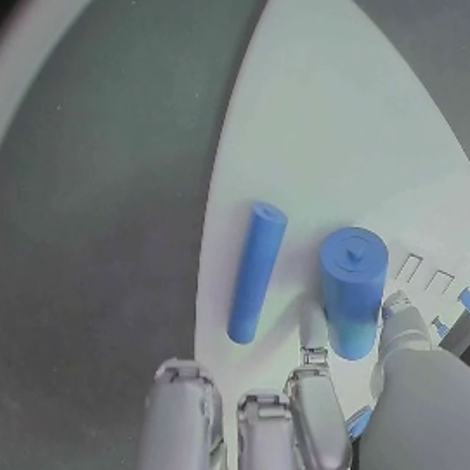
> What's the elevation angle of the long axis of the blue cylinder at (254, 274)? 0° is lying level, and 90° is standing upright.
2°
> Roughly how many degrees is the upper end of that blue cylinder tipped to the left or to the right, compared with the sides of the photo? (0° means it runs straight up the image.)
15° to the right
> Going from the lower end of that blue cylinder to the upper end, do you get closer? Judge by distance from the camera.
yes
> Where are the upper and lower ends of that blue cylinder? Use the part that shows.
(274, 207) and (237, 342)
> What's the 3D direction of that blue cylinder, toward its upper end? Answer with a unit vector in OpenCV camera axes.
x=0.26, y=-0.89, z=-0.38
